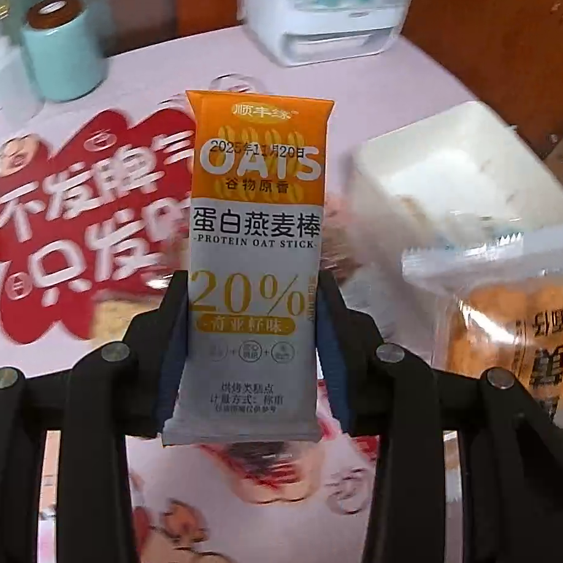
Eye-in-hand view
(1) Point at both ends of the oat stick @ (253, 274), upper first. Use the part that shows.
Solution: (265, 94) and (238, 453)
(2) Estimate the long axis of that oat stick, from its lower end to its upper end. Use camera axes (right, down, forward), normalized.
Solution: (0.06, -1.00, -0.02)
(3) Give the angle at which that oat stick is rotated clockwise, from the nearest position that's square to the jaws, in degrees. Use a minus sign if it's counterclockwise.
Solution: 4
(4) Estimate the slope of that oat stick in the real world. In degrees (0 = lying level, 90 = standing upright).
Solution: 25 deg.
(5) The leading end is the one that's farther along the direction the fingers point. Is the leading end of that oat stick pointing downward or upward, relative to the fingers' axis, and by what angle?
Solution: 62 deg upward.
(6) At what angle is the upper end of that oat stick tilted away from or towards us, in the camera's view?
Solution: 1 deg towards us.
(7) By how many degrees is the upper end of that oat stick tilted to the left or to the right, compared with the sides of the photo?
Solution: 4 deg to the right.
